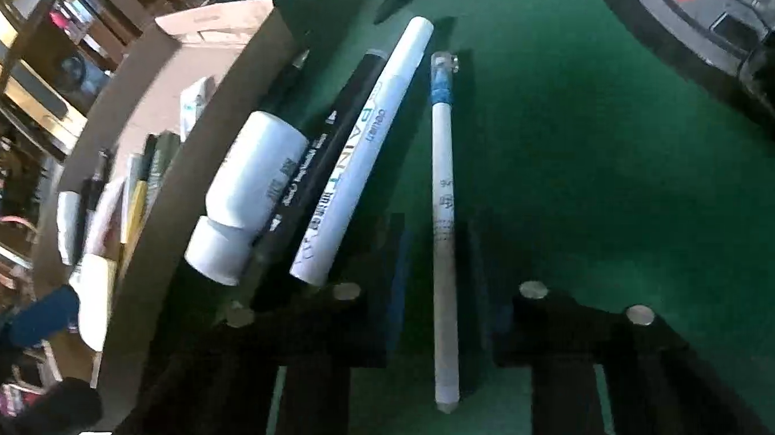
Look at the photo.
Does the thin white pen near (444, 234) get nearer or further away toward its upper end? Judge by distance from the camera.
further away
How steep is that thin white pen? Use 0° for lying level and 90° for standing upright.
0 deg
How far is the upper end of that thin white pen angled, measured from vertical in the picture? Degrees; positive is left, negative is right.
1
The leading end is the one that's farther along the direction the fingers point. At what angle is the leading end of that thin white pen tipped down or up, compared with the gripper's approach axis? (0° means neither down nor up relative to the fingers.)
up by 43 deg
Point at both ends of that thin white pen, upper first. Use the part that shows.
(440, 52) and (447, 413)
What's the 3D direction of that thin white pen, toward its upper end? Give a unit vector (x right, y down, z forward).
(0.05, -0.95, 0.30)
